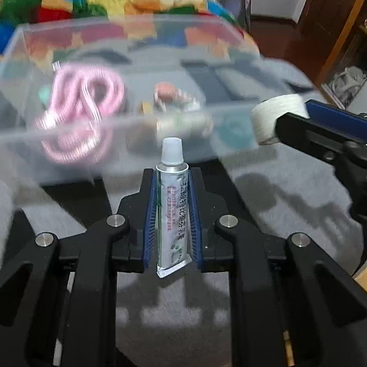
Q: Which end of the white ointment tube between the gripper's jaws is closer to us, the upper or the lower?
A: Upper
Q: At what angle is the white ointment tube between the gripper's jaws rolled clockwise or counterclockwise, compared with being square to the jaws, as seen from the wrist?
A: Counterclockwise by 3°
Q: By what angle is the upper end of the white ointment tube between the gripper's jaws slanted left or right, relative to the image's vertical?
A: Left by 2°
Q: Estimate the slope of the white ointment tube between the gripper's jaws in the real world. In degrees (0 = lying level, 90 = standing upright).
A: 44°
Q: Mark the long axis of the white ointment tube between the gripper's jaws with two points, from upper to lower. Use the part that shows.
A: (170, 137) and (176, 277)
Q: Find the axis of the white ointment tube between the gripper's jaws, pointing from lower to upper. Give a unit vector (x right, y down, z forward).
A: x=-0.03, y=-0.95, z=-0.32
